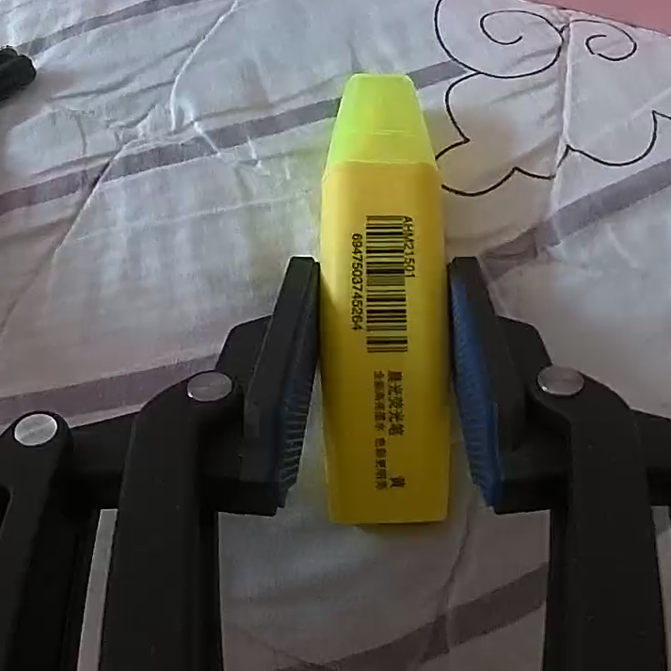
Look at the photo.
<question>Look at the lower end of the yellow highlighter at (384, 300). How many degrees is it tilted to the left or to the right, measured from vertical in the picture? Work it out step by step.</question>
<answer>Ends: lower (383, 523); upper (384, 74)
Result: 0°</answer>
